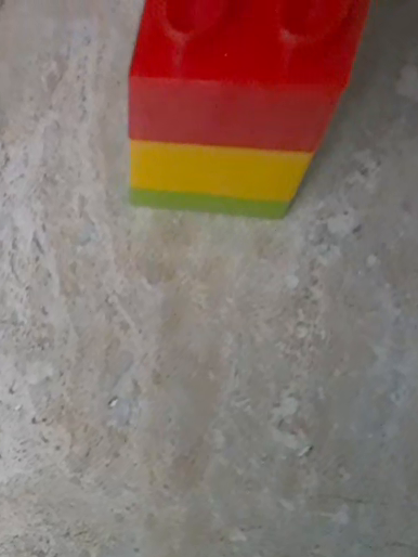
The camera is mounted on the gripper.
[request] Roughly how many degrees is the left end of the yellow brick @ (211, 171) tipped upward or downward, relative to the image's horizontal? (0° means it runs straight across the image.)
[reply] 6 degrees up
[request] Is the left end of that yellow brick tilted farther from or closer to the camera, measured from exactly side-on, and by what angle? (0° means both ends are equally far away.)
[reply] 2 degrees closer
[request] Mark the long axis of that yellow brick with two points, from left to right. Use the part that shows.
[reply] (125, 162) and (303, 181)
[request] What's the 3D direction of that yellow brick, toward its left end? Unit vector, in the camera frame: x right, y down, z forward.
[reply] (-0.97, -0.22, -0.06)
